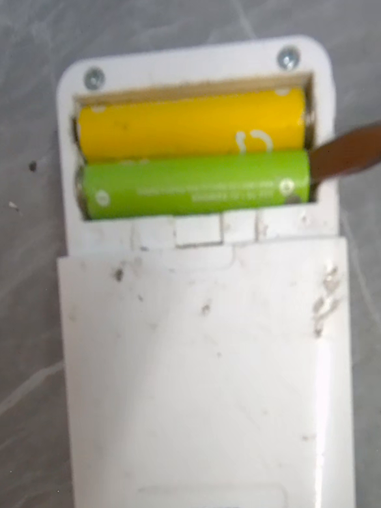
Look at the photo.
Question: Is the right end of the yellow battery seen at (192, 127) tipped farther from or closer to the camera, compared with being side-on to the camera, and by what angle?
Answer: 7 deg closer to the camera

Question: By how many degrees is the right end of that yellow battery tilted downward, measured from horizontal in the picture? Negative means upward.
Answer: -6

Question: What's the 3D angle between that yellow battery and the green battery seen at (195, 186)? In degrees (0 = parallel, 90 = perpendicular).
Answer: 0 deg

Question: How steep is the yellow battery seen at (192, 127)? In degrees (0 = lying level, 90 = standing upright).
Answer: 8 deg

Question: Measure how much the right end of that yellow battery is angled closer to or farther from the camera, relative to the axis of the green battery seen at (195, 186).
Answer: 0 deg

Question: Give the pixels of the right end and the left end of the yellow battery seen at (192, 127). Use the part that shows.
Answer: (306, 116) and (78, 139)

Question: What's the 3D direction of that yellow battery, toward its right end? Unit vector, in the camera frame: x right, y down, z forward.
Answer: (0.99, -0.08, -0.14)

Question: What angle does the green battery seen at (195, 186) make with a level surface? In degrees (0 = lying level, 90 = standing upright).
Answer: 8 deg

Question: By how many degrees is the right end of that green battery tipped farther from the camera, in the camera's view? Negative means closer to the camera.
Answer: -6

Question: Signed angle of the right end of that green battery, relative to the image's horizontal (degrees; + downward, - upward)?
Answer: -5

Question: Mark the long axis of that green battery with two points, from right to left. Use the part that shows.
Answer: (309, 175) and (80, 196)

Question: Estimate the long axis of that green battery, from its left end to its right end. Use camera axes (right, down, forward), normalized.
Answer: (0.99, -0.08, -0.13)

